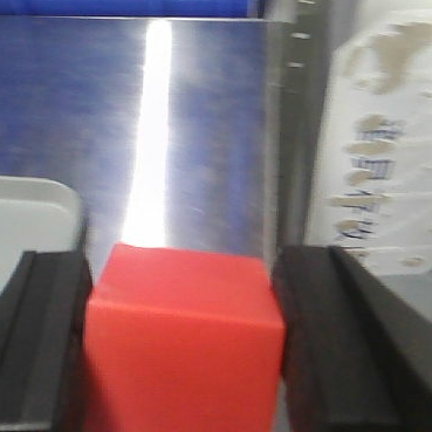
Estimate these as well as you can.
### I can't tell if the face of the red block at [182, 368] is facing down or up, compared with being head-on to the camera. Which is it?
down

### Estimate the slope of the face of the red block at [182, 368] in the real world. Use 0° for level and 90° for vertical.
54 degrees

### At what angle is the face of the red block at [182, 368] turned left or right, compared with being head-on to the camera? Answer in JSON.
{"direction": "right", "degrees": 1}

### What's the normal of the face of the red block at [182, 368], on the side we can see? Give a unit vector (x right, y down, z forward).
(0.07, 0.35, -0.93)

